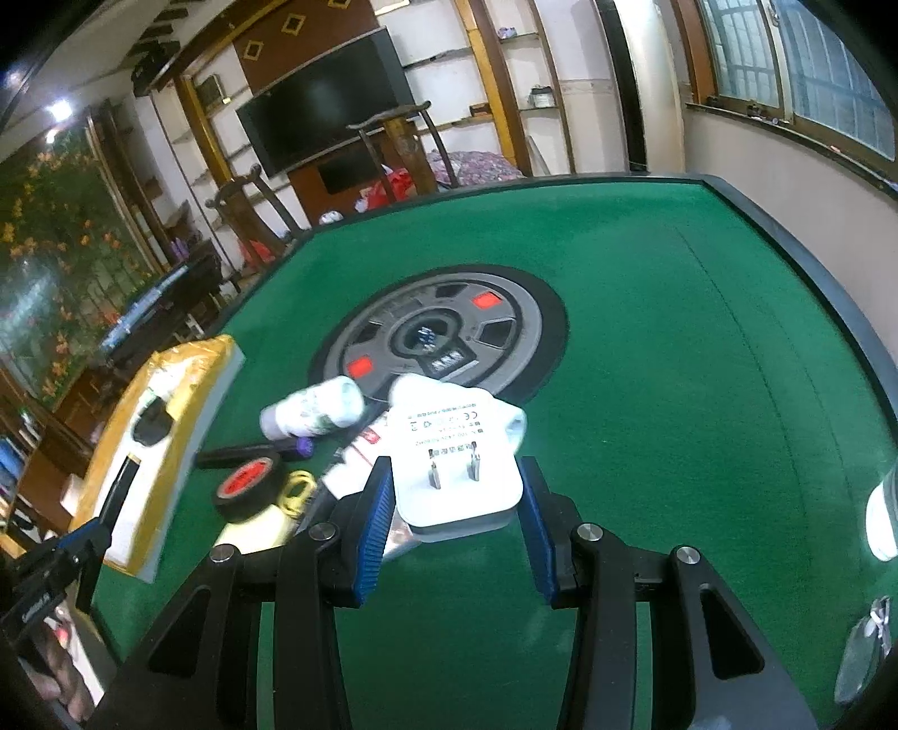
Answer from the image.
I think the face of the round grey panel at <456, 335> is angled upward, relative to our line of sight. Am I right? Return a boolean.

True

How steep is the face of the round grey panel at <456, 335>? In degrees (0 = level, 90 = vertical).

0°.

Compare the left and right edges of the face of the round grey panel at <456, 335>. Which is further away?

The left edge.

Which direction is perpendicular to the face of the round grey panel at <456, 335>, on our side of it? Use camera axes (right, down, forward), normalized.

x=-0.27, y=-0.70, z=-0.66

